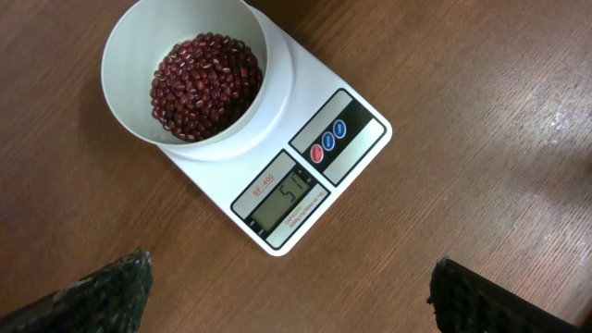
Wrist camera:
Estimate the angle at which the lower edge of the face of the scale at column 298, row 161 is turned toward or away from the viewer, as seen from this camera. 5° toward the viewer
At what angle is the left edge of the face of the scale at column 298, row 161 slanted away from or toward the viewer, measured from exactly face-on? 1° toward the viewer
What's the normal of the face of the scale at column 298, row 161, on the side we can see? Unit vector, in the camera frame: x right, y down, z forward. (0.01, -0.07, -1.00)
